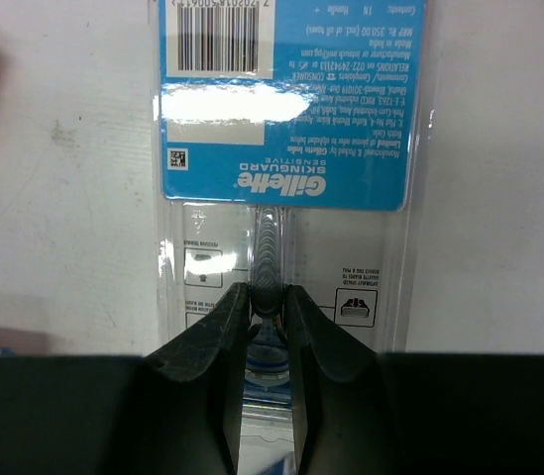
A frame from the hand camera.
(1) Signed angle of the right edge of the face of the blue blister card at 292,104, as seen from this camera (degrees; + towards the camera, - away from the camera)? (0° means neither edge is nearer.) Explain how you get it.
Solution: Normal (right, down, forward): (-0.10, 0.22, -0.97)
Result: 3
